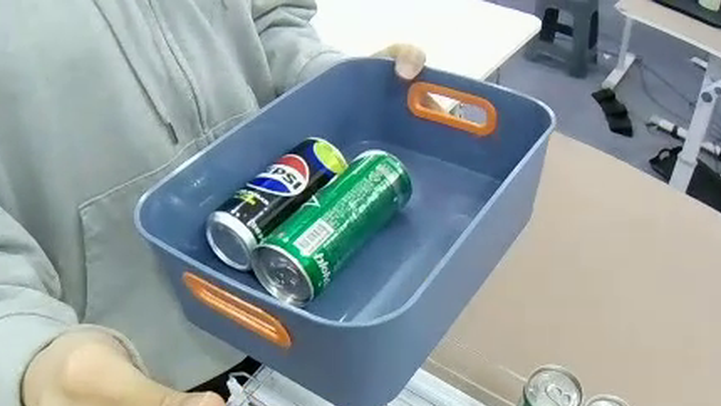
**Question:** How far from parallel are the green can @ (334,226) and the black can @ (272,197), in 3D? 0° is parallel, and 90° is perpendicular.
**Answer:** 2°

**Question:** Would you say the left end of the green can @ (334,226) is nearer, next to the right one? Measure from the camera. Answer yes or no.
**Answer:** Yes

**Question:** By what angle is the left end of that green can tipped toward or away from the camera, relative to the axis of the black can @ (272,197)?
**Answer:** 2° away

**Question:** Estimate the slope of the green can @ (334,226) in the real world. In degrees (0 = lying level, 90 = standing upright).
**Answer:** 2°

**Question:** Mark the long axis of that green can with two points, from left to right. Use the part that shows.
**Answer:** (268,290) and (400,162)

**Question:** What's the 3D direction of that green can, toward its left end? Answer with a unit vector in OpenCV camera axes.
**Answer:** [-0.55, 0.54, -0.64]

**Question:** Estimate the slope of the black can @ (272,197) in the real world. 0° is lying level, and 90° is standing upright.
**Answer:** 4°

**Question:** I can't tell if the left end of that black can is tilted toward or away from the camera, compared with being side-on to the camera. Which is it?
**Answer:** Toward

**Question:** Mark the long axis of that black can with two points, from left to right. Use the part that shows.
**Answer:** (211,250) and (333,145)

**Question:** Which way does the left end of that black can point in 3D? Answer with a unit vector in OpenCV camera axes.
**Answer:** [-0.53, 0.52, -0.67]

